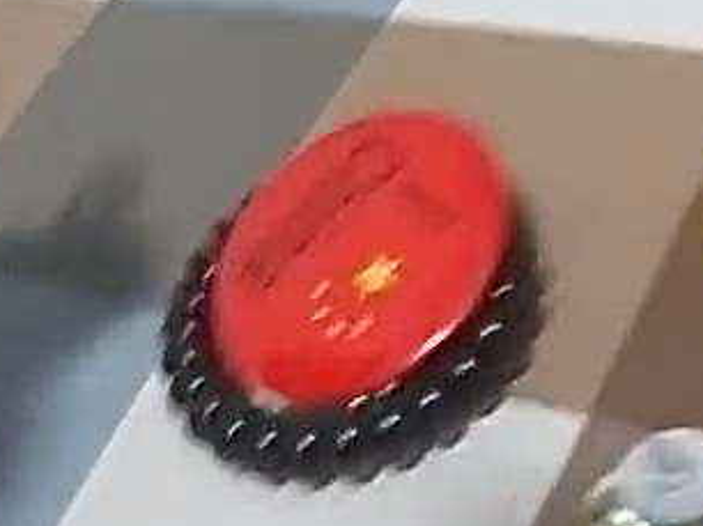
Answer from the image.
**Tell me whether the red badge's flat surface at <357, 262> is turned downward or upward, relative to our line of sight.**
Up.

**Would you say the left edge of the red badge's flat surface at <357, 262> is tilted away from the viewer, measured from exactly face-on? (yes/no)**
Yes.

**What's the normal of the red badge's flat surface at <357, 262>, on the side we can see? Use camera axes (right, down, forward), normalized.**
[-0.48, -0.50, -0.72]

